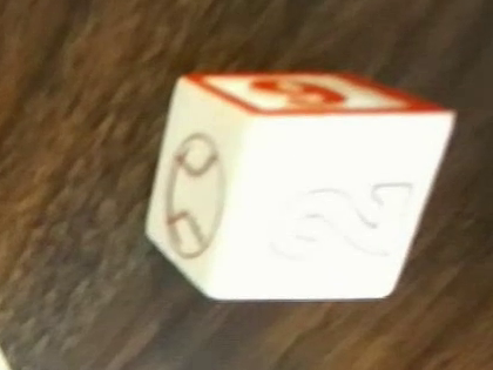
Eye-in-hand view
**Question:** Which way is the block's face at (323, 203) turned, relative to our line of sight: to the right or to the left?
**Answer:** right

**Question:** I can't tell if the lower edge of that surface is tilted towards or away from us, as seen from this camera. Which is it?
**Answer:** away

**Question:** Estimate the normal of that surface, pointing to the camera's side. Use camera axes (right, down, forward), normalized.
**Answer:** (0.43, 0.31, -0.84)

